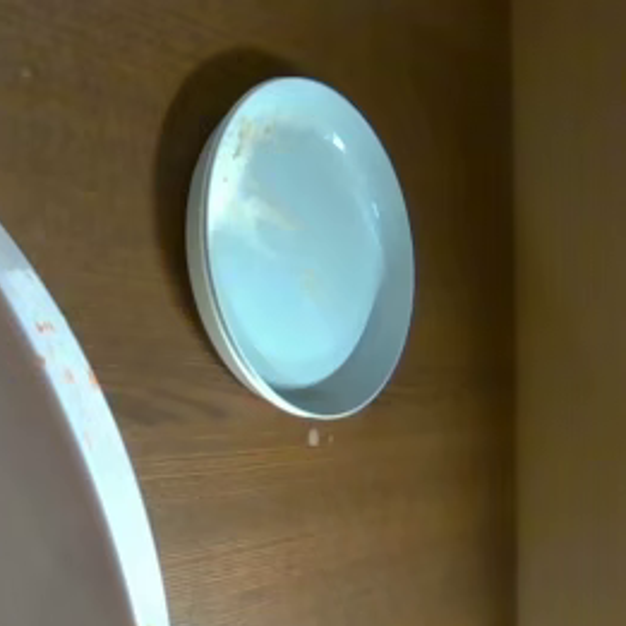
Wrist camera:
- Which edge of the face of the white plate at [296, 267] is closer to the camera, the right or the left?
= Left
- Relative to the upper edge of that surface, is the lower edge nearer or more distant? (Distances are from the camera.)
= Nearer
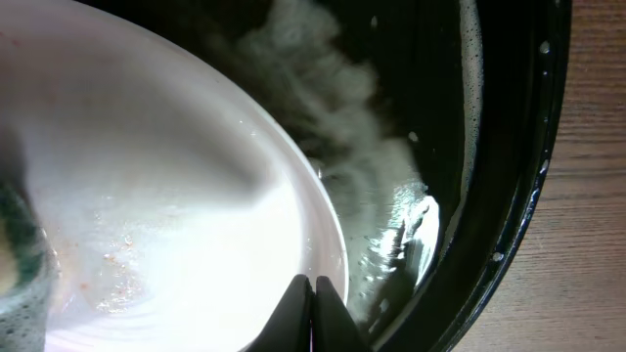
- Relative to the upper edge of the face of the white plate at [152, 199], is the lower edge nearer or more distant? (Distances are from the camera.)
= More distant
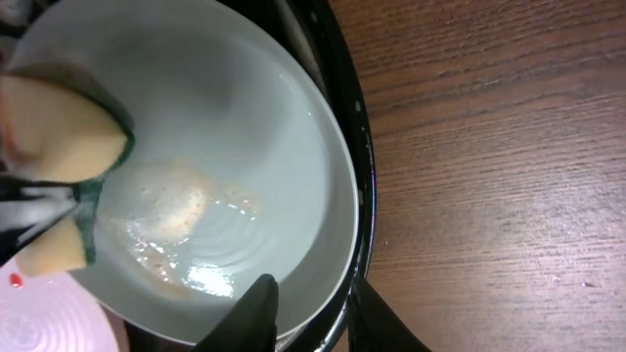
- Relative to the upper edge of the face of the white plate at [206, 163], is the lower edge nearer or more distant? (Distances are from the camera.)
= More distant
